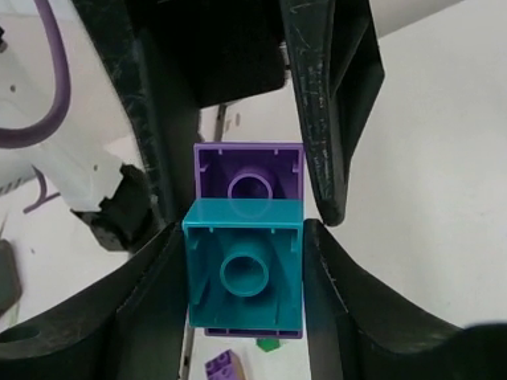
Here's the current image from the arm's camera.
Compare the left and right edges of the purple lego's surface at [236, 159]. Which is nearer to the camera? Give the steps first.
Normal (right, down, forward): x=-0.13, y=0.38, z=-0.91
Result: the right edge

